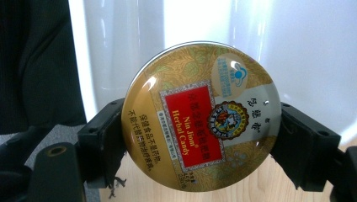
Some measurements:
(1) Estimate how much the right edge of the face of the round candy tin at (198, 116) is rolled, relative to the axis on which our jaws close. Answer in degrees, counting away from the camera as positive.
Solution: 1
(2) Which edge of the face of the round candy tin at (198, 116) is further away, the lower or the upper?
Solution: Lower
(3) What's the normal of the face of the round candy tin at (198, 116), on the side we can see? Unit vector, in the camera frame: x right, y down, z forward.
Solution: (0.03, 0.27, -0.96)
